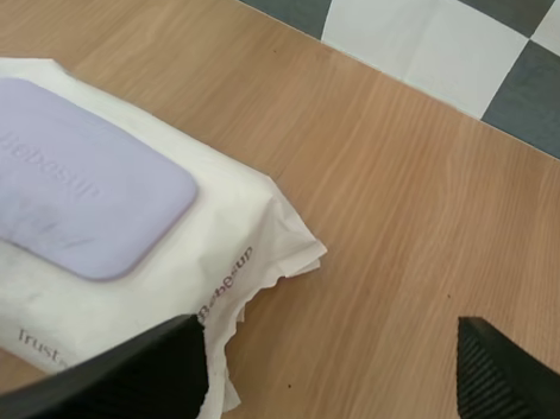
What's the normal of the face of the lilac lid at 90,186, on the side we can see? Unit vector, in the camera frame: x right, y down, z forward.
(0.17, -0.53, -0.83)
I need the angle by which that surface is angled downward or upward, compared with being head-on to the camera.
35 degrees up
